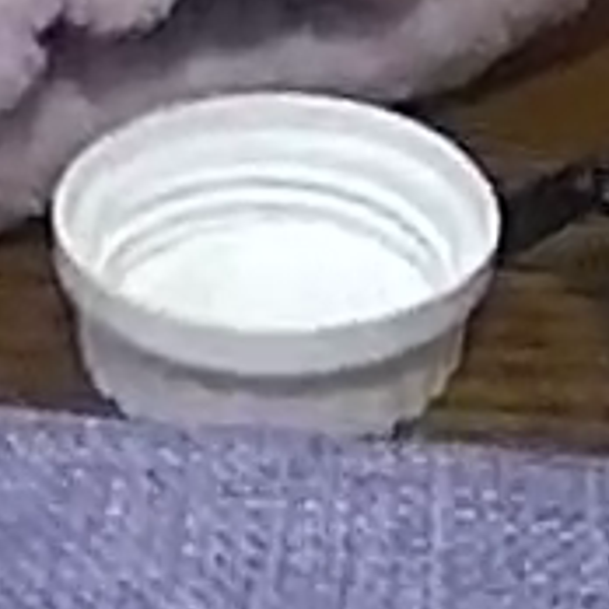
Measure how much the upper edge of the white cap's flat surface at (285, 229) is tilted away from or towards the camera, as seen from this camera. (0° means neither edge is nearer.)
away by 54°
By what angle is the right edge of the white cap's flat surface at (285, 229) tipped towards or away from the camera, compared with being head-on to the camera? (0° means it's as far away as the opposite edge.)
0°
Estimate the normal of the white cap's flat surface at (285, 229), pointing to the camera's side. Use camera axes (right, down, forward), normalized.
x=0.00, y=-0.80, z=-0.61
